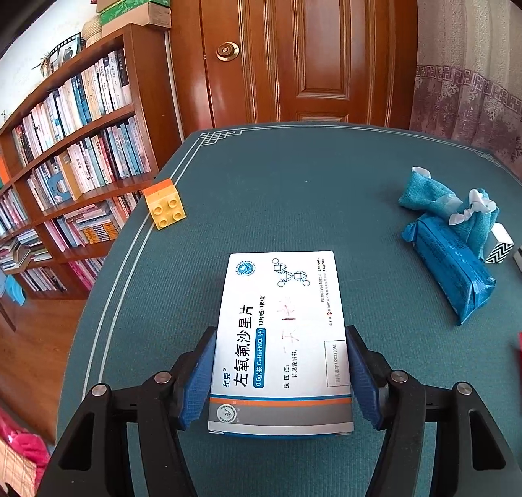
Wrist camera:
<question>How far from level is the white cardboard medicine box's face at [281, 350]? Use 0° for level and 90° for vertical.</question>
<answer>1 degree</answer>
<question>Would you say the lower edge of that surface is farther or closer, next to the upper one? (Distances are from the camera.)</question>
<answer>Closer</answer>
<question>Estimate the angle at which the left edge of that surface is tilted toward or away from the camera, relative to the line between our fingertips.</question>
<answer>Away from the camera by 2 degrees</answer>
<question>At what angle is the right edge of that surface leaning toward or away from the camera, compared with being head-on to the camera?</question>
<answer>Toward the camera by 2 degrees</answer>
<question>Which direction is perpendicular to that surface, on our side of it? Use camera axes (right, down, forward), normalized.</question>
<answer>(-0.10, -0.68, -0.73)</answer>
